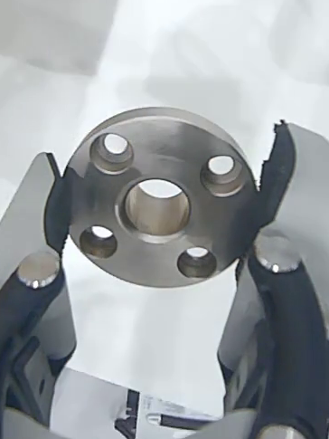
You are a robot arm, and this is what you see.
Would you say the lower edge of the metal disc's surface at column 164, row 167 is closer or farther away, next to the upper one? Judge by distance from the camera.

farther away

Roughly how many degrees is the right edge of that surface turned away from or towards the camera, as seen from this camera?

towards the camera by 4 degrees

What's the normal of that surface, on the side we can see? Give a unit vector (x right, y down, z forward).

x=-0.06, y=0.43, z=-0.90

